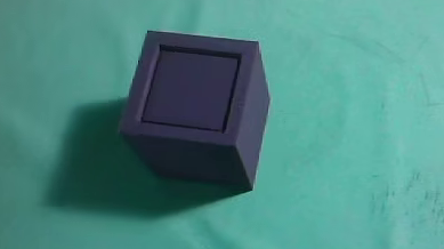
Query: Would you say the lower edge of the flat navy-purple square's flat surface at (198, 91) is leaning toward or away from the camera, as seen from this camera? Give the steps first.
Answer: Normal (right, down, forward): x=-0.20, y=-0.48, z=-0.85
Result: Toward
